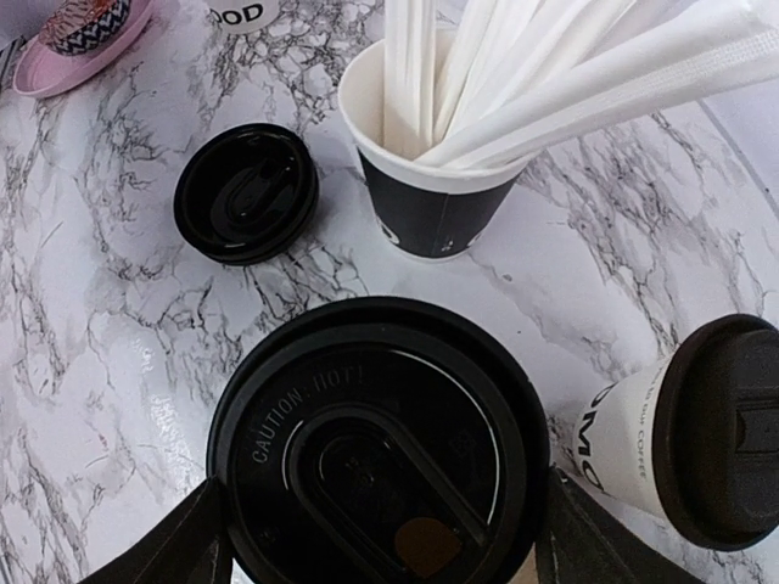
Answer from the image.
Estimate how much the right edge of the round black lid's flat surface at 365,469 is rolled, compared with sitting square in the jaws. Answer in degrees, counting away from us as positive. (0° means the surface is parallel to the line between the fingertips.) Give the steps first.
Normal (right, down, forward): [-0.05, -0.32, -0.94]
Line between the fingertips: [1.00, -0.01, 0.02]
Result: -4
